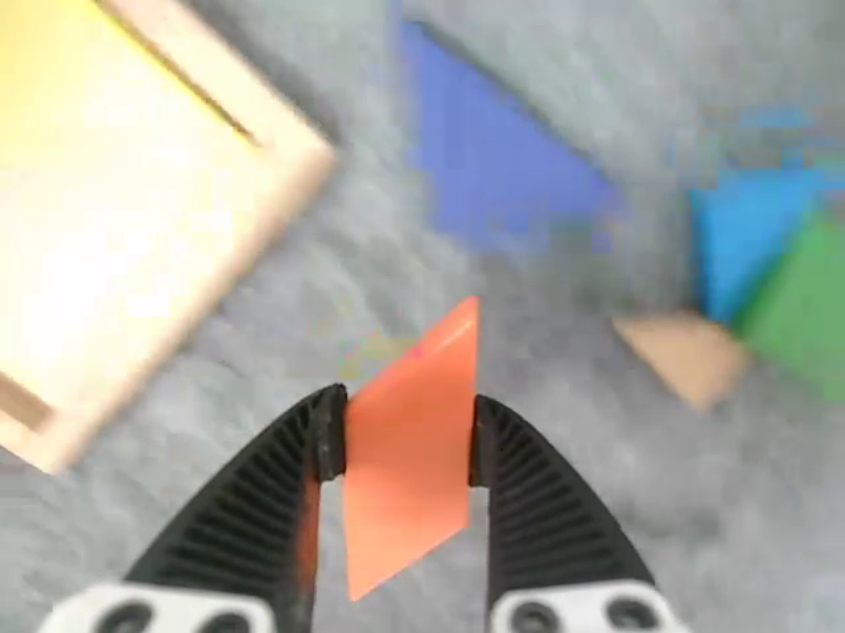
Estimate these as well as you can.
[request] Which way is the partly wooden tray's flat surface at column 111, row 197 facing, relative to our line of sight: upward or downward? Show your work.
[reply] Normal (right, down, forward): (0.03, 0.39, -0.92)
Result: down
